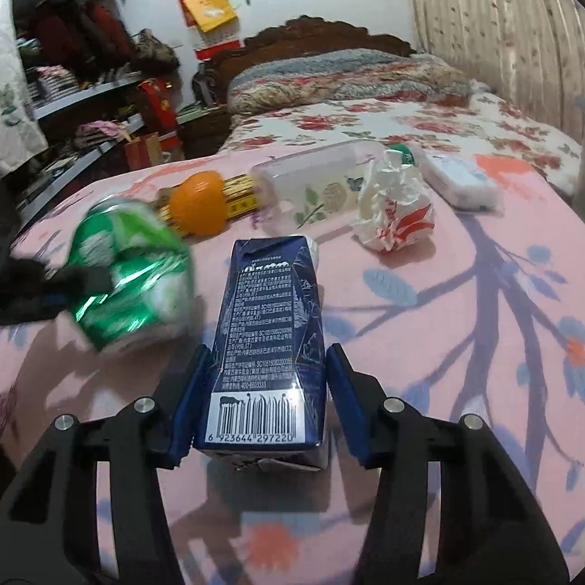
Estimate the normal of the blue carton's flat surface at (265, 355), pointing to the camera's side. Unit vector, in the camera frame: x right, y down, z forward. (-0.12, -0.70, -0.71)
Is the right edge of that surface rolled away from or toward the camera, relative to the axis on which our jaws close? Toward the camera
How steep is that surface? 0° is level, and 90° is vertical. 2 degrees
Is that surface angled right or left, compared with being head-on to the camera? Left
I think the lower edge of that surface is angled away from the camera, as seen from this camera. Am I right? No
